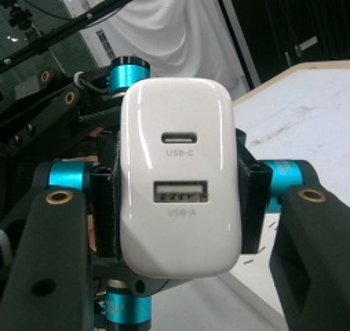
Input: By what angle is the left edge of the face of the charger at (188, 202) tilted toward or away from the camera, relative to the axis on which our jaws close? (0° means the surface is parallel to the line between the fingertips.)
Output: 5° toward the camera
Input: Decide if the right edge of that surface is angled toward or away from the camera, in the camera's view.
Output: Away from the camera
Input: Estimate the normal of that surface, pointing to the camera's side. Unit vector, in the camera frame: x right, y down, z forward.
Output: (0.19, -0.17, -0.97)
